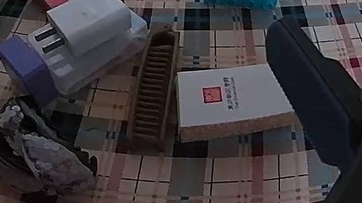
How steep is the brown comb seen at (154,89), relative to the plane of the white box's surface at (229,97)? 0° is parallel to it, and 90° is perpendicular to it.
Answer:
3°
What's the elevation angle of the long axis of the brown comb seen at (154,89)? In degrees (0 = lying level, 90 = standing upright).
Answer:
2°
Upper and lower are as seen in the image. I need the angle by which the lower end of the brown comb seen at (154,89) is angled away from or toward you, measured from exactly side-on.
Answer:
35° toward me
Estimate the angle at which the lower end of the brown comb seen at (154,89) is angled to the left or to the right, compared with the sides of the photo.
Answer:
9° to the left
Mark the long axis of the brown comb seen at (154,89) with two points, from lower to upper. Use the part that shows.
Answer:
(144,147) and (162,29)
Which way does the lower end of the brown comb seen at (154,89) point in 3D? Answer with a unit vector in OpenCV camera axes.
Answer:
[-0.06, 0.84, -0.53]
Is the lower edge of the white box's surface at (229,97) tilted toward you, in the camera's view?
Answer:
yes
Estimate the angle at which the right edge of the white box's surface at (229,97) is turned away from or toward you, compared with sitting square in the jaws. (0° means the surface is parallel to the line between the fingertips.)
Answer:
7° toward me
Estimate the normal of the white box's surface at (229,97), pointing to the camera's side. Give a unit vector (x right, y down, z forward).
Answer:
[0.01, -0.49, -0.87]
